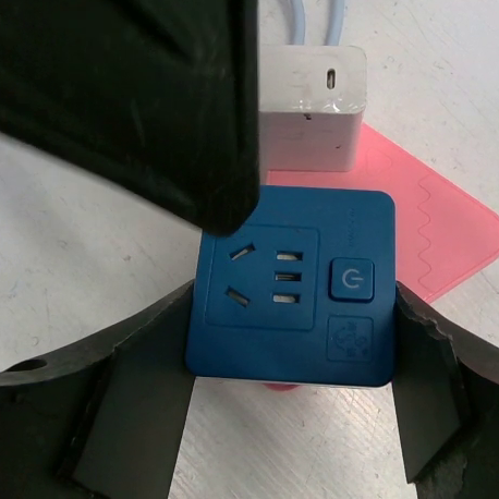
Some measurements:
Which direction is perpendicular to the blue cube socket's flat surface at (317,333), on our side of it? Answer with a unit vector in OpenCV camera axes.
(-0.12, -0.29, -0.95)
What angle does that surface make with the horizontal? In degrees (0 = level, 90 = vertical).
10°
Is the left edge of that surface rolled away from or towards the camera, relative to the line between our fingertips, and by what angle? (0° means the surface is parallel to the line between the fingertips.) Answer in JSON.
{"direction": "towards", "degrees": 1}
